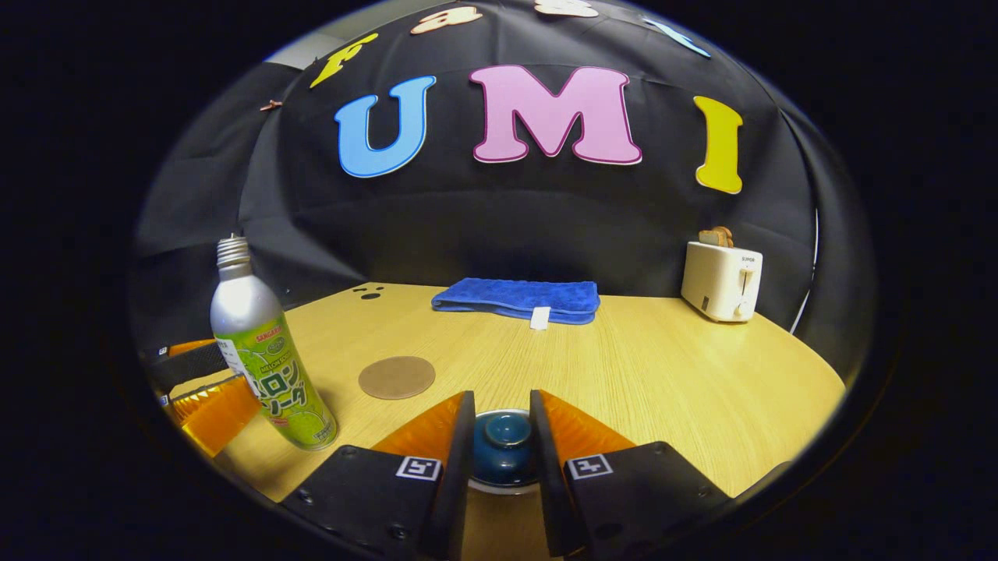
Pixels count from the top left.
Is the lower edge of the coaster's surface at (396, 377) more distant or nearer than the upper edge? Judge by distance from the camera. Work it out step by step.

Normal (right, down, forward): (0.00, -0.98, -0.19)
Result: Nearer

